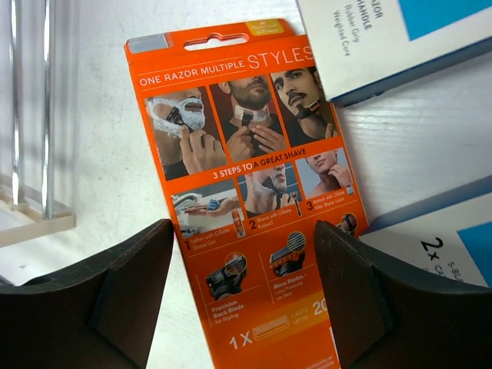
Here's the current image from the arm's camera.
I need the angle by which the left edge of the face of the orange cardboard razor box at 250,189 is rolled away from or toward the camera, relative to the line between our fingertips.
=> 11° toward the camera
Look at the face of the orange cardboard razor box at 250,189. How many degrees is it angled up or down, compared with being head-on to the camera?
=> 4° up
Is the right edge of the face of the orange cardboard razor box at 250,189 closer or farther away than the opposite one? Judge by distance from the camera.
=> farther away
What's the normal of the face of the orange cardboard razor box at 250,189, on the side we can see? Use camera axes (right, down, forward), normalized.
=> (0.21, -0.09, -0.97)
